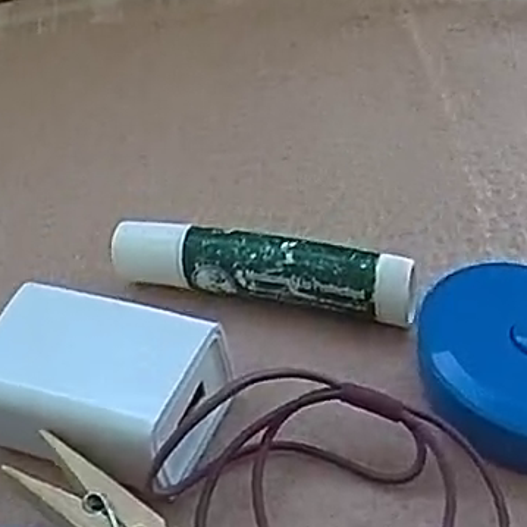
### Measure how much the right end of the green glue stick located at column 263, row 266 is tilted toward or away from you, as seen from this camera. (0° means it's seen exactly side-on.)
19° toward

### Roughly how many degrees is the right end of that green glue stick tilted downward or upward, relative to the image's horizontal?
9° down

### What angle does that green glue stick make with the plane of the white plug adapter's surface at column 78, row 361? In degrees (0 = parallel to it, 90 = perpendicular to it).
1°

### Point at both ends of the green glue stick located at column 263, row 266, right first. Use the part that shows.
column 413, row 297 and column 112, row 248

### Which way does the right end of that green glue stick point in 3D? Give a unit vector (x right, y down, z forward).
(0.95, 0.10, -0.31)

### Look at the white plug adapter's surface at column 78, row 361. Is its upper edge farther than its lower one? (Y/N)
Y

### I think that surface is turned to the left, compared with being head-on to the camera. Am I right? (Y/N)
Y

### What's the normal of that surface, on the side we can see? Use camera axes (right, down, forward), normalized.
(-0.12, -0.74, -0.66)

